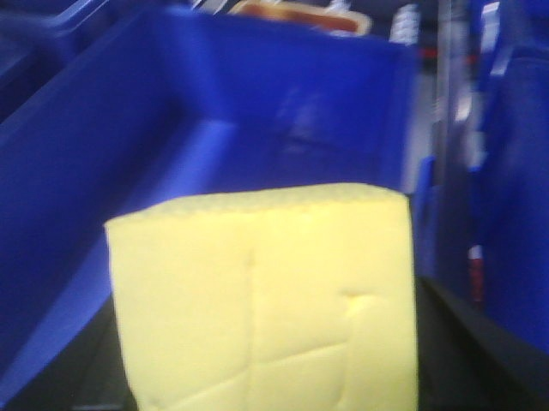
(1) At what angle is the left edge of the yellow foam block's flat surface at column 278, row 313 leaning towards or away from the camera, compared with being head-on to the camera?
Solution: 6 degrees towards the camera
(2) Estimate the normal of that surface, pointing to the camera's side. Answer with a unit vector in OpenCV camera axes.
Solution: [0.09, 0.00, -1.00]
